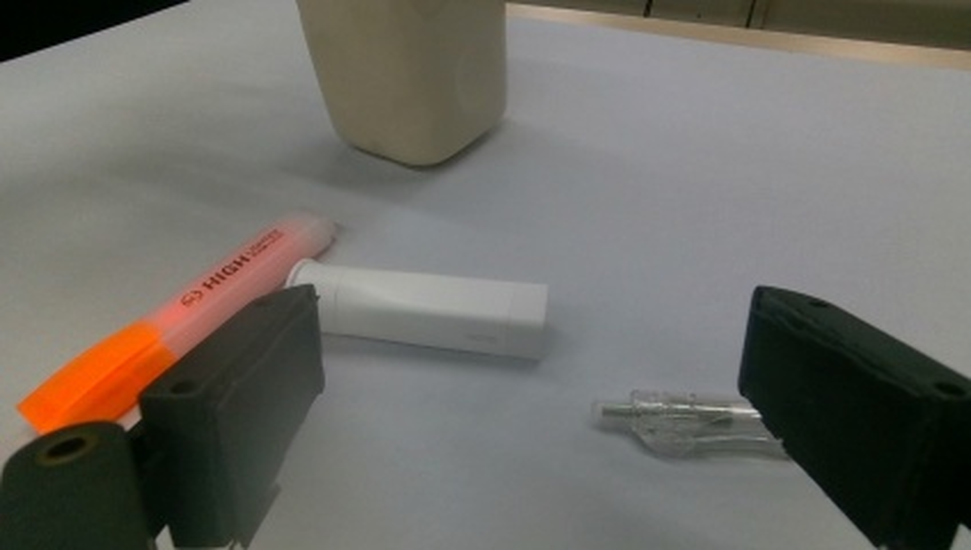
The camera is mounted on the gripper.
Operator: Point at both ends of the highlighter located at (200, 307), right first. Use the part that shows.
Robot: (325, 214) and (36, 428)
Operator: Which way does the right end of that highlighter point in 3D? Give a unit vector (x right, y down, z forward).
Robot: (0.54, -0.61, 0.59)
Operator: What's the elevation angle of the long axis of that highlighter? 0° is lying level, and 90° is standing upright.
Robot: 0°
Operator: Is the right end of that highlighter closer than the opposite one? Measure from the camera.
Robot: no
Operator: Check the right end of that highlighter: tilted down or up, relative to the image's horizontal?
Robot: up
